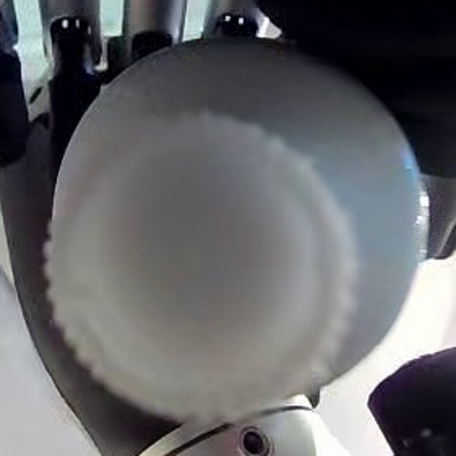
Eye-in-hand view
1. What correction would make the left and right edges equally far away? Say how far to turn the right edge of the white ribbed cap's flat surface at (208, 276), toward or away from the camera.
turn it 2° away from the camera
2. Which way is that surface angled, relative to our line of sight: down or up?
down
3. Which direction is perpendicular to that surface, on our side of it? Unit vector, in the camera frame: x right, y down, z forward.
(0.01, 0.23, -0.97)
